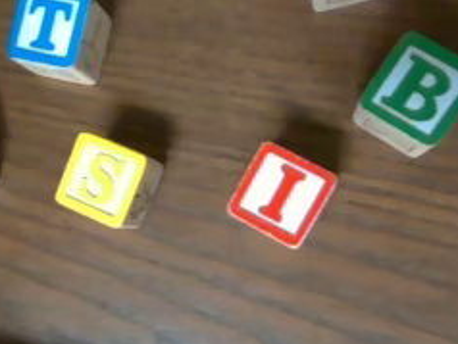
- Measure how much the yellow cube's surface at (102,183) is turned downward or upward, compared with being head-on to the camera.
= Up by 5°.
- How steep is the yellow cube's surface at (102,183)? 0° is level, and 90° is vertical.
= 0°.
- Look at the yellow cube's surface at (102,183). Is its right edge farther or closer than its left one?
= Closer.
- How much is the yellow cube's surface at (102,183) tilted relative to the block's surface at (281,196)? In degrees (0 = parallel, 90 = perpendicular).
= 0°.
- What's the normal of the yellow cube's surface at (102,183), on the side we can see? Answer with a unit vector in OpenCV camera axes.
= x=-0.13, y=-0.10, z=-0.99
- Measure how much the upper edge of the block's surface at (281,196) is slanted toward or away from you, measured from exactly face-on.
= Away by 3°.
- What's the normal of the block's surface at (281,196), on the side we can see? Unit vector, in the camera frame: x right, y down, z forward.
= x=-0.13, y=-0.10, z=-0.99
